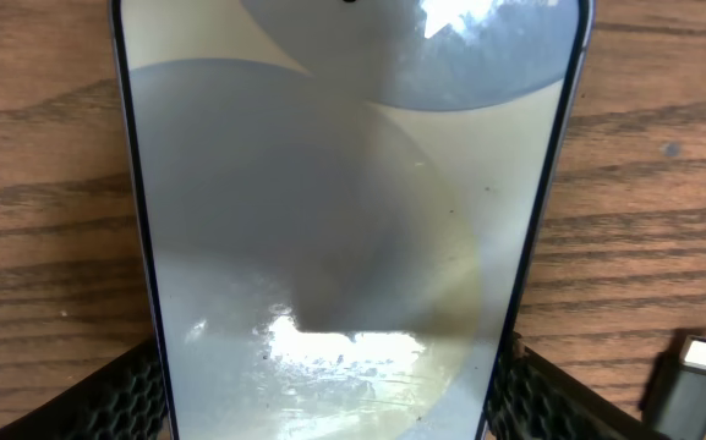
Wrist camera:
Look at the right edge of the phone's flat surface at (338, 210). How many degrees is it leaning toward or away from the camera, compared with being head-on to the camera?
2 deg away from the camera
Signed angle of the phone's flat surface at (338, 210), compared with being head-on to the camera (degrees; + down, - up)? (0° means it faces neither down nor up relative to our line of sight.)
21
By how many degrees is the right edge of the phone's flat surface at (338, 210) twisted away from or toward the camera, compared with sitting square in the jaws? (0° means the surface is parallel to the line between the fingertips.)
0 deg
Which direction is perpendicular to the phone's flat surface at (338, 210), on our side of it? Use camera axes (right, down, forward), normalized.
[0.07, 0.38, -0.92]
